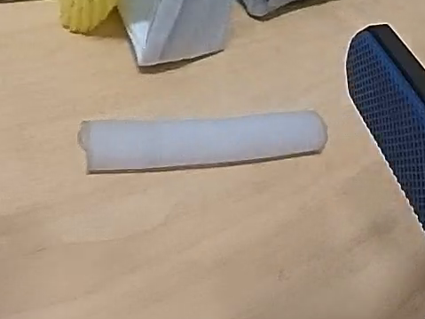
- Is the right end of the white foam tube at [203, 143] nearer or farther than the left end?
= farther
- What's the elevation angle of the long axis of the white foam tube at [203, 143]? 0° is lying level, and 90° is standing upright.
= 4 degrees
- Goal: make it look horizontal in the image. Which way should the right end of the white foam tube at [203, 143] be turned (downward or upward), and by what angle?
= turn it downward by 5 degrees
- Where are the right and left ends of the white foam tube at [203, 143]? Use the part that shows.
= [326, 126] and [79, 149]
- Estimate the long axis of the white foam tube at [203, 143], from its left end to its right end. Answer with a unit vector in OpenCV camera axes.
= (0.95, -0.09, 0.29)
